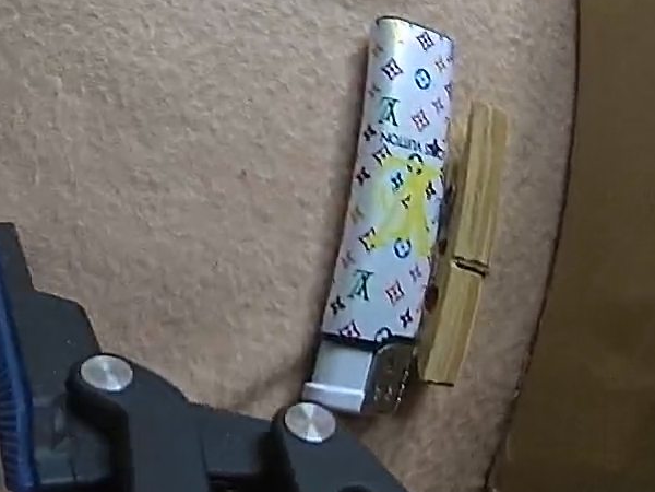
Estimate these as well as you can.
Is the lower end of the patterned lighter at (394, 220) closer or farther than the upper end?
Closer.
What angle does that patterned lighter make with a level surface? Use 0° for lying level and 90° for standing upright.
1°.
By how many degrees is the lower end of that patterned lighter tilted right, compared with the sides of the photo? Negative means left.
-10
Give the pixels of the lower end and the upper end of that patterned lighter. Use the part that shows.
(345, 415) and (416, 19)
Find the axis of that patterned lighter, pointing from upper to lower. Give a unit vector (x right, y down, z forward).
(-0.19, 0.97, -0.11)
